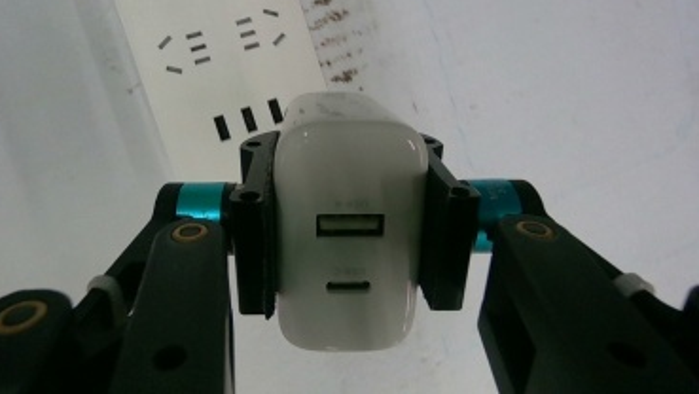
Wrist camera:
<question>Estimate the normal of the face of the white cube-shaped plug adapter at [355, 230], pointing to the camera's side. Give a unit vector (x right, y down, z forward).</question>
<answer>[0.13, 0.29, -0.95]</answer>
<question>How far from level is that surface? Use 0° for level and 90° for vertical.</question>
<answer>14°.</answer>
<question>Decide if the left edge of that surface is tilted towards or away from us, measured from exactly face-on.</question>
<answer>Towards us.</answer>
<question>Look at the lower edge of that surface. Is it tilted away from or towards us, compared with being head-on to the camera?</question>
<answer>Away from us.</answer>
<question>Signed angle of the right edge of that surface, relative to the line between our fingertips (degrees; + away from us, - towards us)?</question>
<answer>0</answer>
